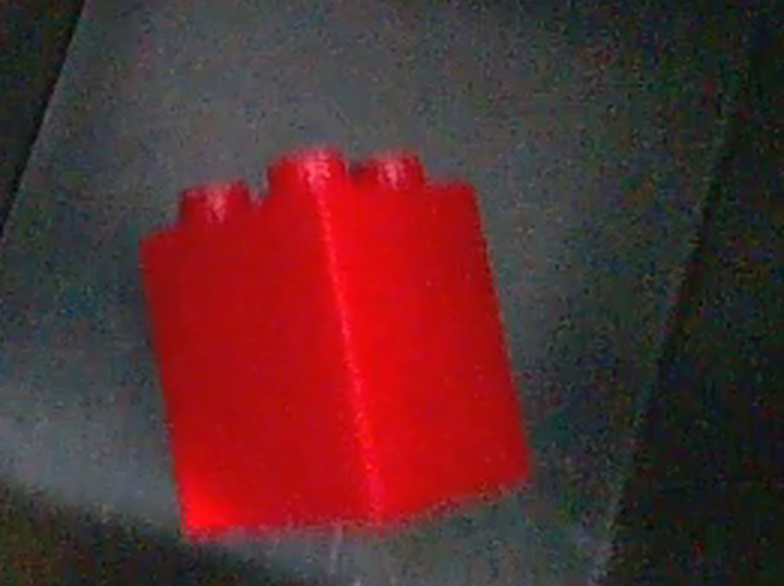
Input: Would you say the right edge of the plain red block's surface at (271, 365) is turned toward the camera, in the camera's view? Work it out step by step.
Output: Normal (right, down, forward): x=-0.62, y=0.09, z=-0.78
Result: Yes
